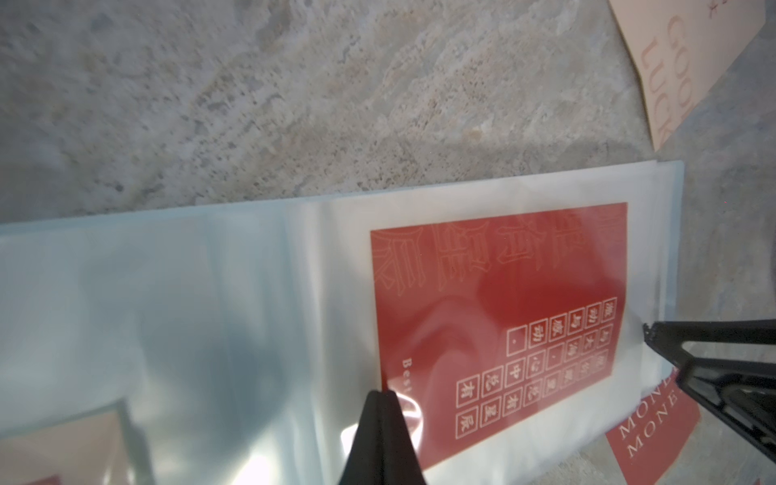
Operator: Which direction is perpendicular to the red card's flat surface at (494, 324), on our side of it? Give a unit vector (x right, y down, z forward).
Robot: (0.40, 0.08, -0.91)
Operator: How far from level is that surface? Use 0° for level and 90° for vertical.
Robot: 4°
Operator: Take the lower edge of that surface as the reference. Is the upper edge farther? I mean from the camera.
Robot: no
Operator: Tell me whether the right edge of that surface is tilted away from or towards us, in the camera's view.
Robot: away
